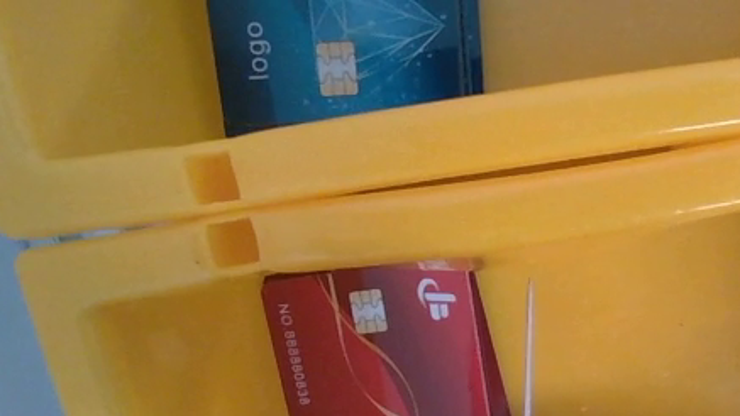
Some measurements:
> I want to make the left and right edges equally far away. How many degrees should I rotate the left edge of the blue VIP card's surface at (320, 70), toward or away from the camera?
turn it toward the camera by 15 degrees
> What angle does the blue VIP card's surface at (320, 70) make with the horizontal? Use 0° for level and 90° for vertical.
3 degrees
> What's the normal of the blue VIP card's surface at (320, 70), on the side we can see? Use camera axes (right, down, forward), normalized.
[-0.20, 0.02, -0.98]
